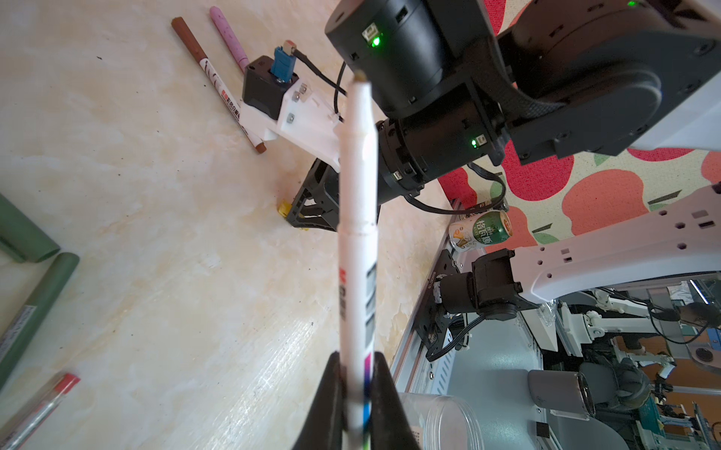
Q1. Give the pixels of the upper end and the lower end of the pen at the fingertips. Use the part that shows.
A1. 361,70 and 355,449

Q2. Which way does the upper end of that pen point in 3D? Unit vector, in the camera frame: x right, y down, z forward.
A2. [0.02, -0.94, -0.33]

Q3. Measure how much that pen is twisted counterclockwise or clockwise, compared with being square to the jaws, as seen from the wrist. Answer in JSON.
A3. {"direction": "CW", "degrees": 1}

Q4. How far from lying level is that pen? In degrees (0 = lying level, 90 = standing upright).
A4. 30°

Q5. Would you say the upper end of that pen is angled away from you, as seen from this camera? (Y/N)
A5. N

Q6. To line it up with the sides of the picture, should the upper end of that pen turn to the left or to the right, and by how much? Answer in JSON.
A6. {"turn": "left", "degrees": 1}

